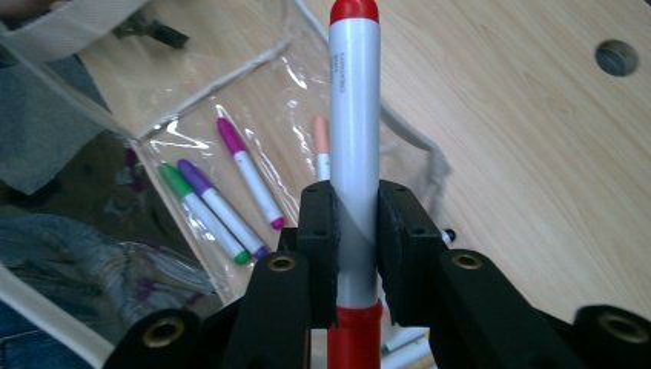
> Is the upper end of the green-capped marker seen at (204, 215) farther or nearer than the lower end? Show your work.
Ends: upper (160, 164); lower (245, 262)
Axis, lower to upper (right, down, forward): (-0.69, -0.69, 0.20)
Result: Farther
